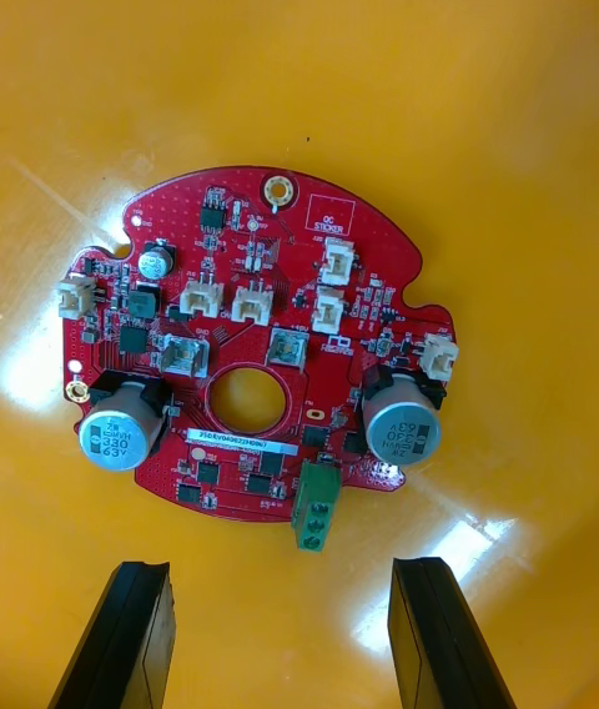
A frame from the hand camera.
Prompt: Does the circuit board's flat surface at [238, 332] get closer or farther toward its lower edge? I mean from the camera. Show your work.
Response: Normal (right, down, forward): (-0.02, 0.39, -0.92)
Result: farther

